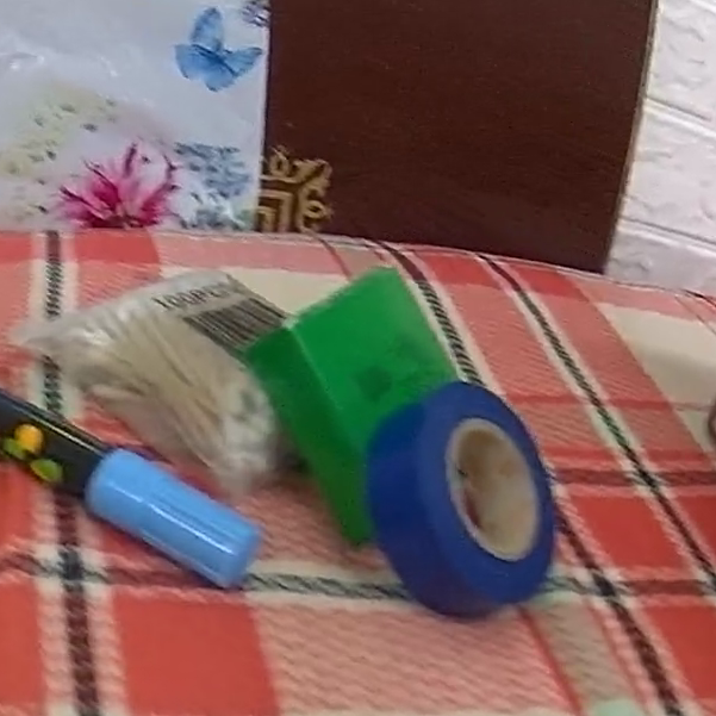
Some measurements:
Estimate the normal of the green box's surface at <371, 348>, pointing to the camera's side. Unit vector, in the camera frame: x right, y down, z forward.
[0.69, -0.37, -0.62]
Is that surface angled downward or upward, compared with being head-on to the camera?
up
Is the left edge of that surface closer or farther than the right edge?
closer
